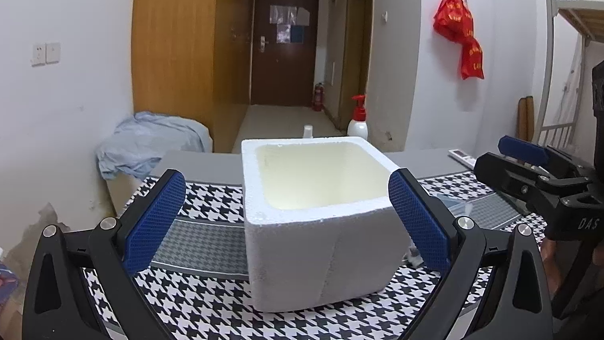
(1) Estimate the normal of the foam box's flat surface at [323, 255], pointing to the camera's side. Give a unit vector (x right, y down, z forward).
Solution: (0.25, 0.49, -0.84)
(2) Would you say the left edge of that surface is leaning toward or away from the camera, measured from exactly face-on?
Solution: Toward.
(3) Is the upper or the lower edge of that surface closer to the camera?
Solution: Upper.
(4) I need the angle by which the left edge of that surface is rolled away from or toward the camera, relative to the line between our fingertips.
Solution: 10° toward.
